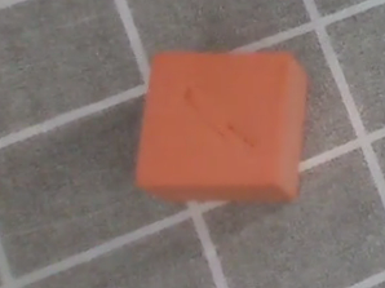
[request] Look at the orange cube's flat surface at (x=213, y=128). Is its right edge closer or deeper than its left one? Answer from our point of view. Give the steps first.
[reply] Normal (right, down, forward): x=-0.20, y=-0.16, z=-0.97
Result: closer
